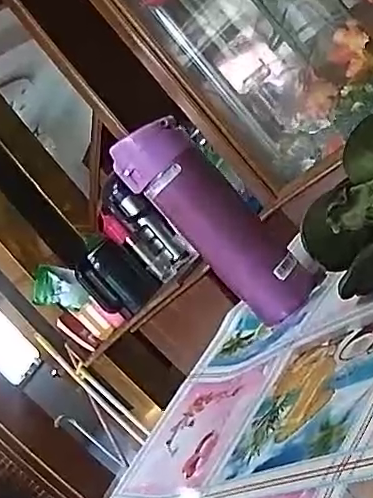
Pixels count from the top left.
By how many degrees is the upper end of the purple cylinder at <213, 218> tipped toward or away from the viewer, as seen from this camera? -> 2 degrees toward
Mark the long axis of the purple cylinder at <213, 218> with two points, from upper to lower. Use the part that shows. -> <132, 125> and <295, 311>
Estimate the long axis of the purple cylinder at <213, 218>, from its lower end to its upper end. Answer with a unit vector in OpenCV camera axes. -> [-0.68, -0.73, -0.05]
